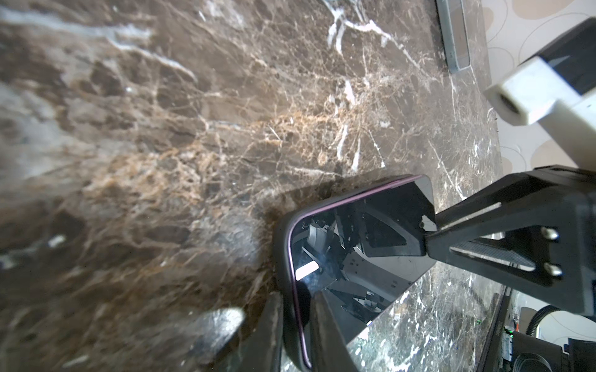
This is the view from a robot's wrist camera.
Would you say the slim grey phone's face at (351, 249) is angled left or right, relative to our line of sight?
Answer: right
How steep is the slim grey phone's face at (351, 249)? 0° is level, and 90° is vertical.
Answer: 4 degrees
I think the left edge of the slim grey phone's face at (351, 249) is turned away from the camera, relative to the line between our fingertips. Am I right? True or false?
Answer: false
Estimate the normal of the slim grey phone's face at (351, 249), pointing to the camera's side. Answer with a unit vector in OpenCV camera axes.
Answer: (0.56, -0.06, -0.82)
